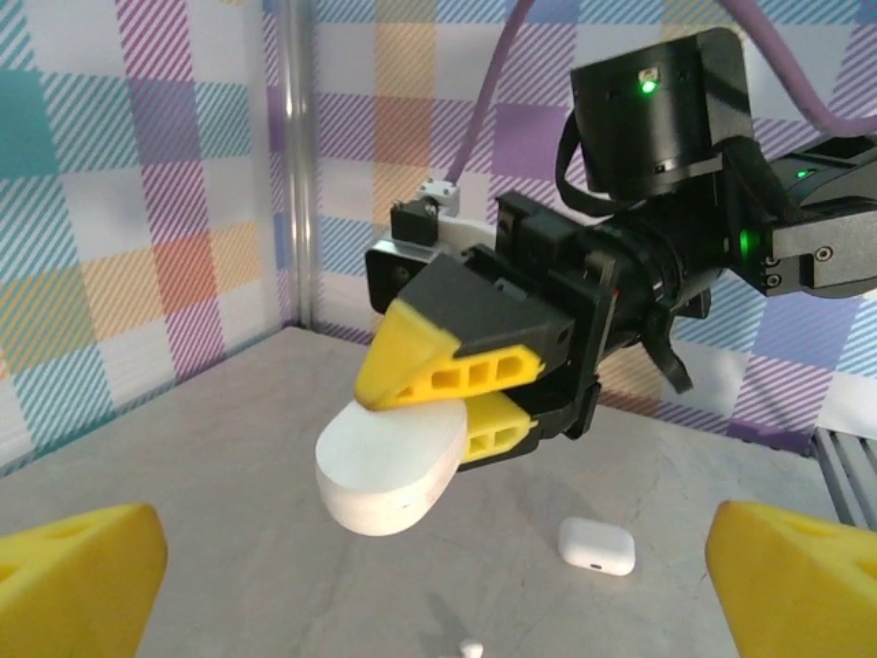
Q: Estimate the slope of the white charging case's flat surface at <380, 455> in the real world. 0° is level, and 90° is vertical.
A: 13 degrees
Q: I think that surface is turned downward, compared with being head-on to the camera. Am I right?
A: Nope
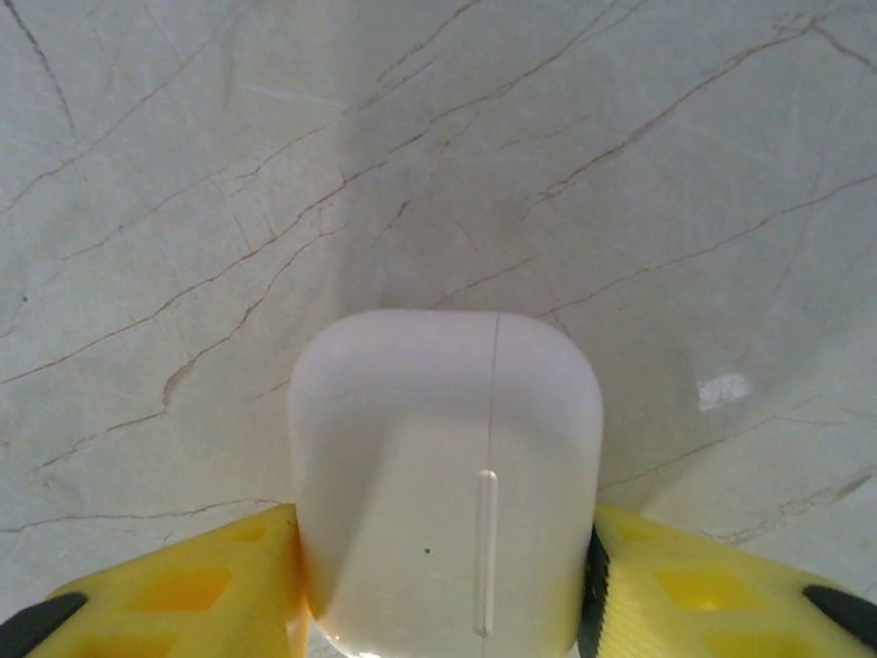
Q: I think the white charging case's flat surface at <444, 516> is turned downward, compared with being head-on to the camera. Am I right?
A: Yep
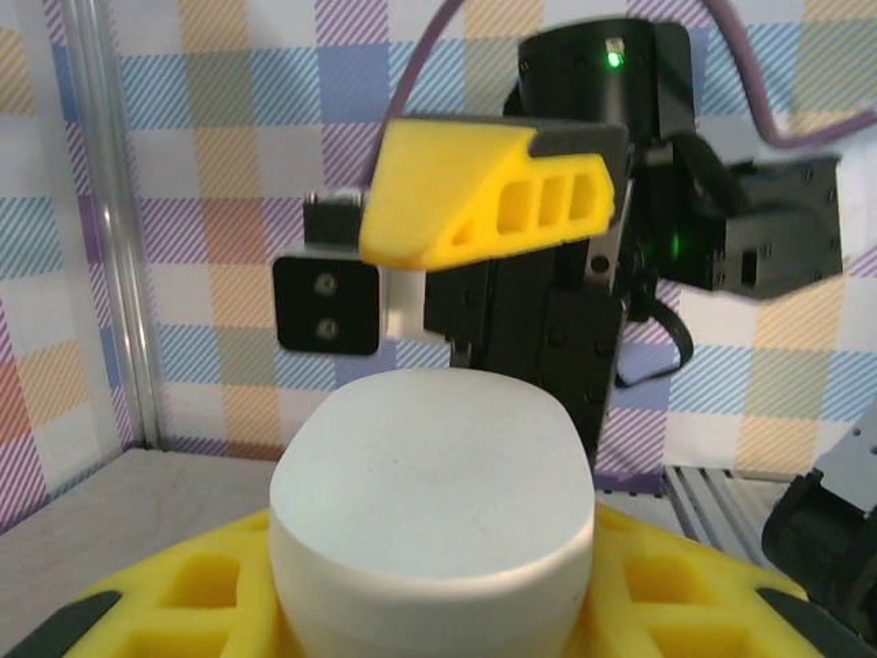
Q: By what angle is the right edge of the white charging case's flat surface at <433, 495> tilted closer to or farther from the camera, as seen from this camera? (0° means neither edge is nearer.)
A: 3 degrees farther
